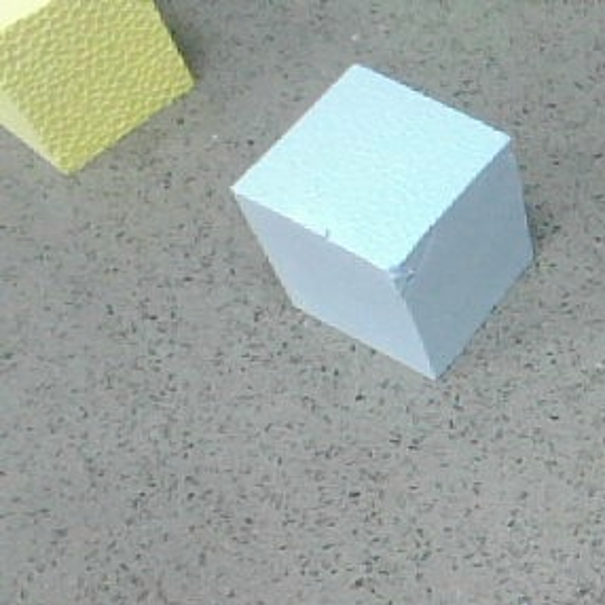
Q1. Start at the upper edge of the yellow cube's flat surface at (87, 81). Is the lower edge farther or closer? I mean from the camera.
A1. Farther.

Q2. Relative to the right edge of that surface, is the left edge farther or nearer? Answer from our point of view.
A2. Nearer.

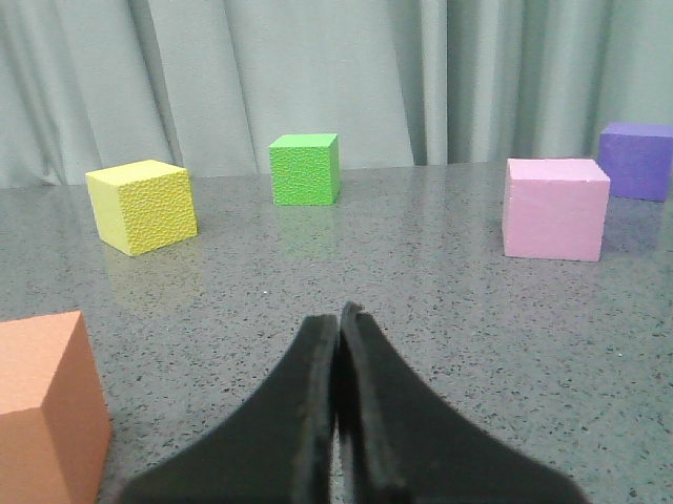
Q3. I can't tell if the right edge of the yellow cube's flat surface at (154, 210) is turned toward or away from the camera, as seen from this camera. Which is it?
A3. Away.

